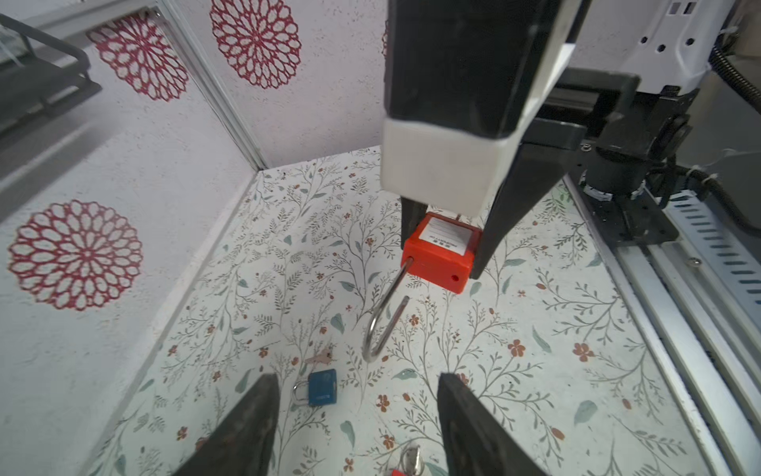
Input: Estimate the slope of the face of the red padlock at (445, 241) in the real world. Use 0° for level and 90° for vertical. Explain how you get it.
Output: Normal (right, down, forward): x=0.09, y=-0.80, z=-0.59
Up: x=-0.25, y=-0.64, z=-0.73
Result: 23°
